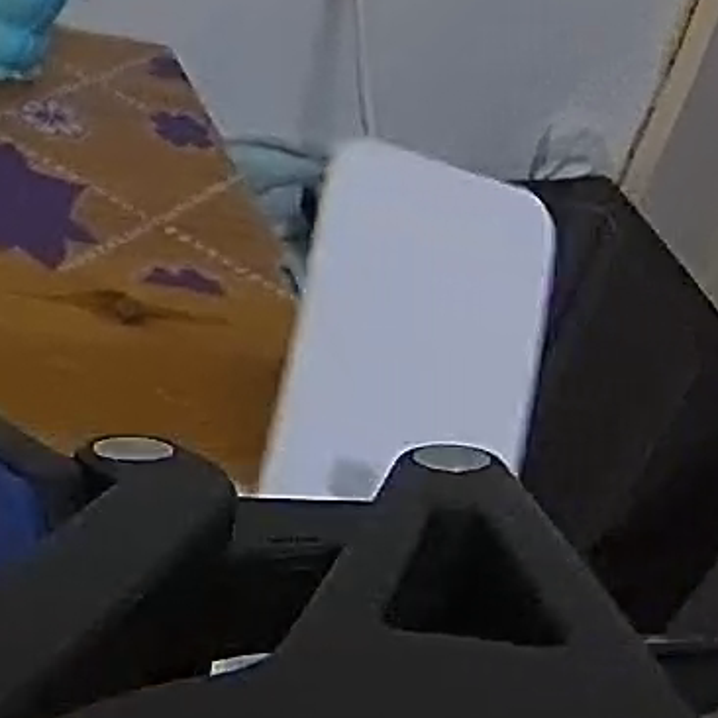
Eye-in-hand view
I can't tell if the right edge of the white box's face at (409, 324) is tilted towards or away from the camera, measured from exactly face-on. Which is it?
Away from the camera.
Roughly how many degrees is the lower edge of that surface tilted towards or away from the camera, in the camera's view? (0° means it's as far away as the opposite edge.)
10 deg towards the camera.
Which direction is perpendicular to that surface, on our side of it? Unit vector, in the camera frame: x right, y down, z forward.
(0.37, -0.14, -0.92)
